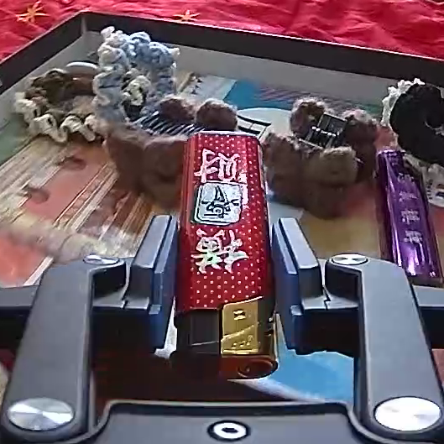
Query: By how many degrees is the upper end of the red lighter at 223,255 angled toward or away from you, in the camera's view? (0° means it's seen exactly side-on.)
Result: 45 degrees away
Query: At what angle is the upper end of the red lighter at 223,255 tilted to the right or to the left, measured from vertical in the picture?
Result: 1 degree left
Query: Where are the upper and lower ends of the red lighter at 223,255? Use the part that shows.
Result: 220,132 and 226,378
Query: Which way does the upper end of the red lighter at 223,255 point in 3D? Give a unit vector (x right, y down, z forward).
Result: [-0.02, -0.70, 0.72]
